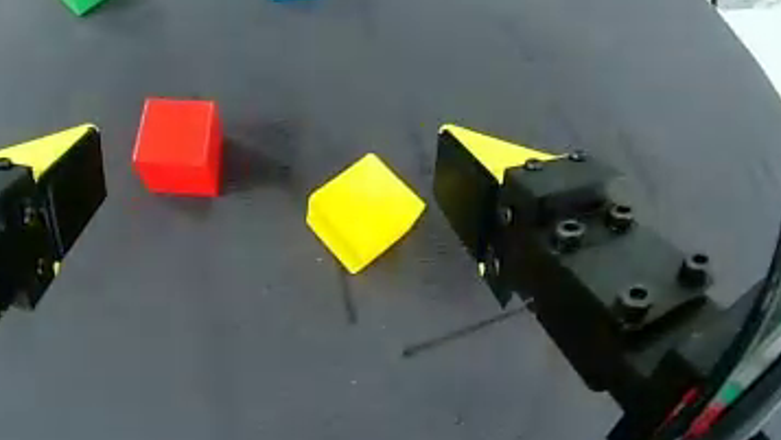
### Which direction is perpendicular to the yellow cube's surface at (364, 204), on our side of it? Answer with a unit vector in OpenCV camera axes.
(0.17, -0.33, -0.93)

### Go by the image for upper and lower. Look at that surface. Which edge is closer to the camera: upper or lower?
lower

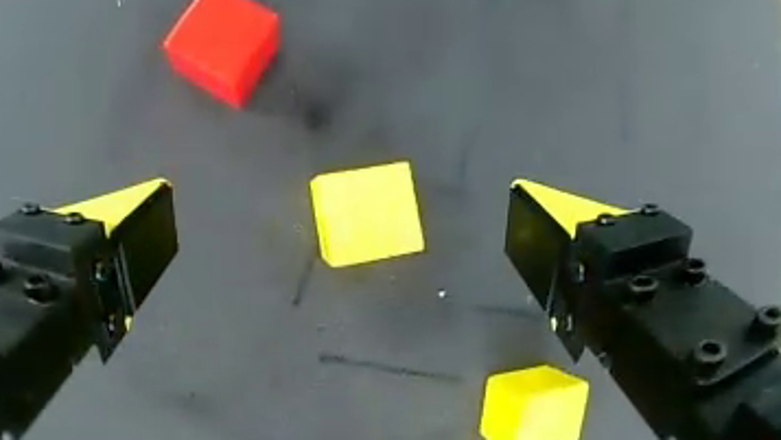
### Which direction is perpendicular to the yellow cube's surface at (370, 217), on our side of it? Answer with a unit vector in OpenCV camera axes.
(0.24, -0.02, -0.97)

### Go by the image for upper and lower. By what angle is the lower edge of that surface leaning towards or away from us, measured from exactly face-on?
1 degree towards

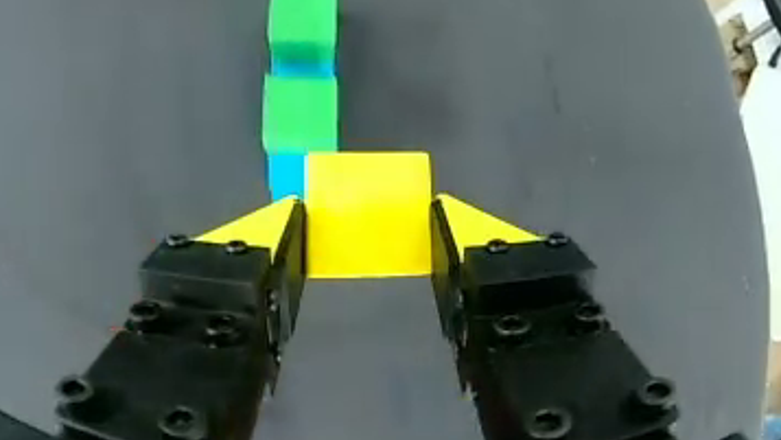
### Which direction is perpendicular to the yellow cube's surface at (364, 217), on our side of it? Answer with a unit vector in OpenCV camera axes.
(0.08, 0.01, -1.00)

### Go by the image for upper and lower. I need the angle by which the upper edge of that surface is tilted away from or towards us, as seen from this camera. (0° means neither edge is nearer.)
0 degrees

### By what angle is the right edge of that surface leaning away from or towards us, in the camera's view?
1 degree away

